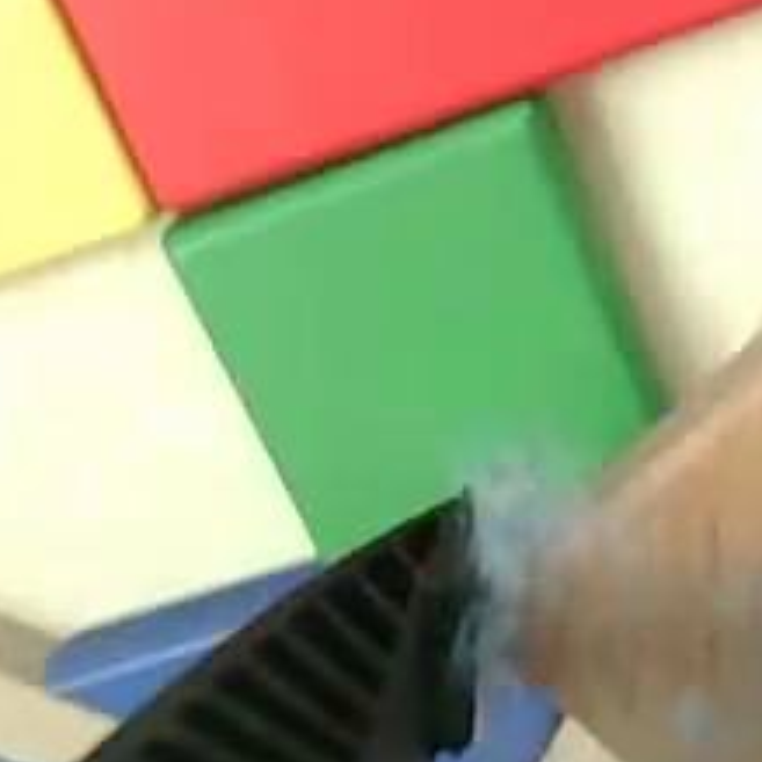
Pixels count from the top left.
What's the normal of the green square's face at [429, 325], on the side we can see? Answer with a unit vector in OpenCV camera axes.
(-0.20, 0.46, -0.87)
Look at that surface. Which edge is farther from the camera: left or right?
Left.
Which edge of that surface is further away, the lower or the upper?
Lower.
